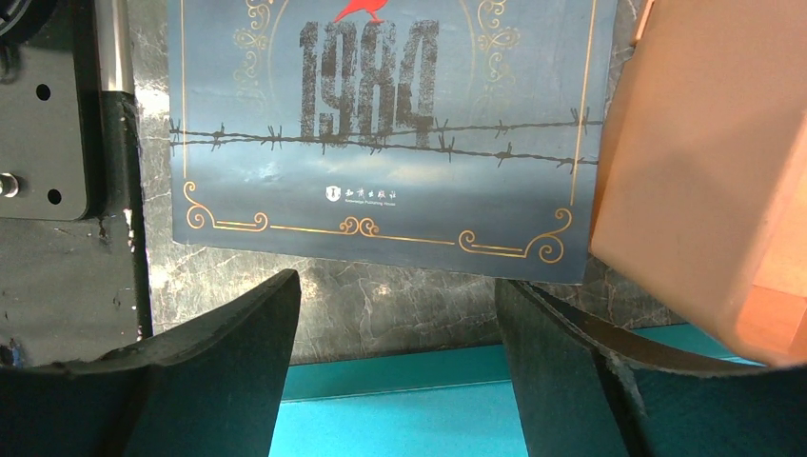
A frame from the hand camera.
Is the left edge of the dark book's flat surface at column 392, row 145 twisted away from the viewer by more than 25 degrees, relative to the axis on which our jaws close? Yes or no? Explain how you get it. Normal (right, down, forward): [-0.23, 0.15, -0.96]
Line between the fingertips: [1.00, 0.00, 0.00]
Result: no
